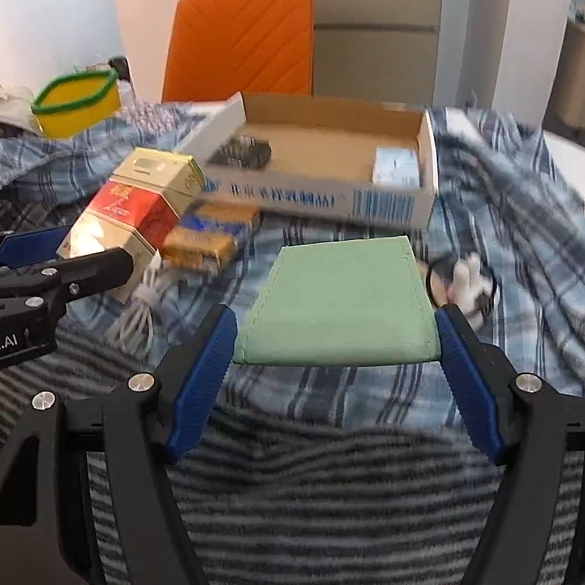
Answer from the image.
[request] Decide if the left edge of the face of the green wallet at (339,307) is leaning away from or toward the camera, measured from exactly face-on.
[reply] away from the camera
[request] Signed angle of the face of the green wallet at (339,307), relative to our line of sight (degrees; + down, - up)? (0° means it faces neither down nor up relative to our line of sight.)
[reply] -49
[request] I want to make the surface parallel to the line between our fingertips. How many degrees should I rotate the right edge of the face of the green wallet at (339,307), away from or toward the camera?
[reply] turn it away from the camera by 7 degrees
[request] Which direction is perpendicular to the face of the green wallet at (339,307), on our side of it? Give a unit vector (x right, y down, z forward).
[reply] (-0.17, -0.78, -0.60)
